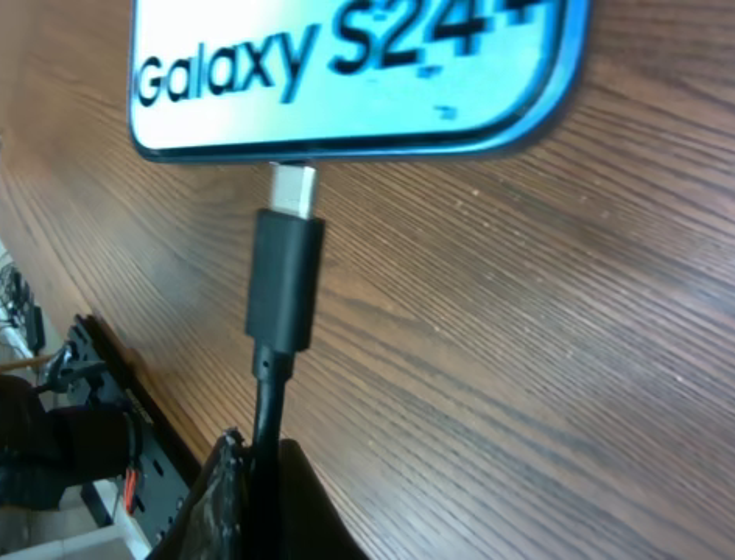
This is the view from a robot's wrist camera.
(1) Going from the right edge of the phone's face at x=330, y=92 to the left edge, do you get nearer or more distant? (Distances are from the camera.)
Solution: more distant
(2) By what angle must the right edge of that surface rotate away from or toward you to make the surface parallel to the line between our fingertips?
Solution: turn it away from me by 42 degrees
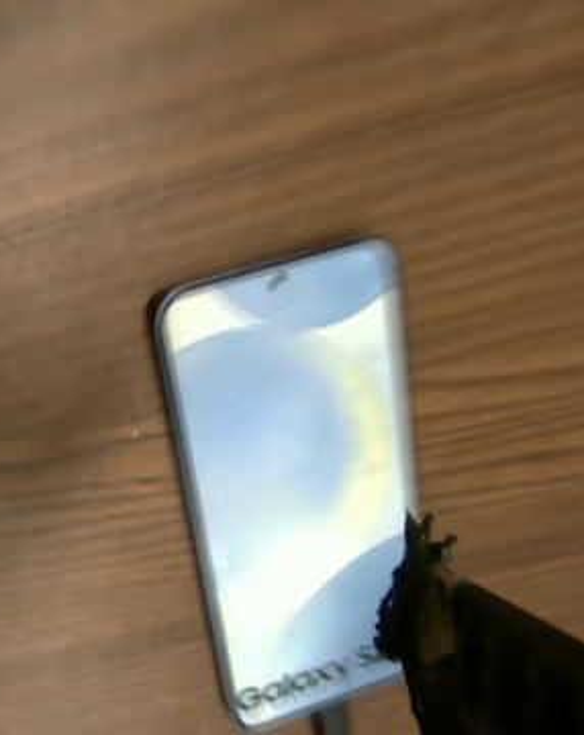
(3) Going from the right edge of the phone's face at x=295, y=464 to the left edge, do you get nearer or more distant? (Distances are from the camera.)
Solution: nearer
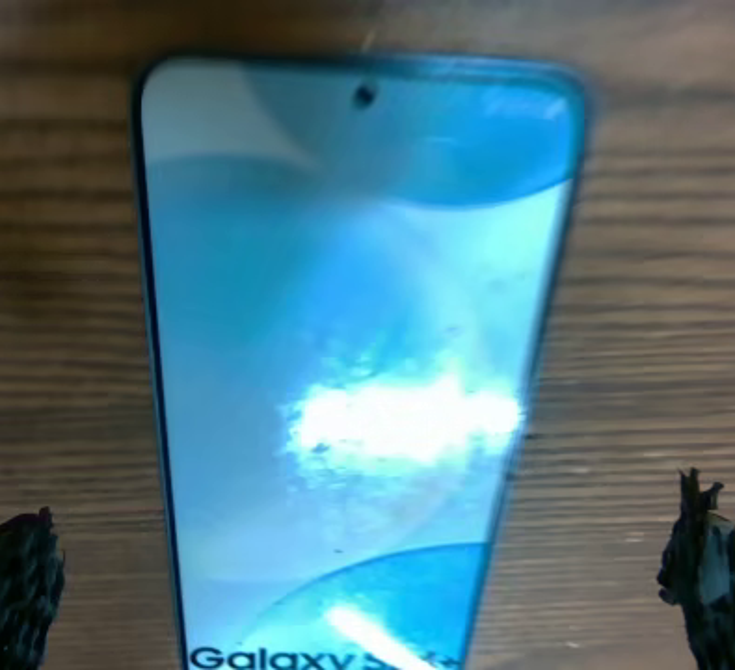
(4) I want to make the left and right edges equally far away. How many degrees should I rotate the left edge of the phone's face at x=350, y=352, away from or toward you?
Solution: turn it away from me by 3 degrees
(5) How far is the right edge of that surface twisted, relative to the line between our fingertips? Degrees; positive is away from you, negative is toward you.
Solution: 2
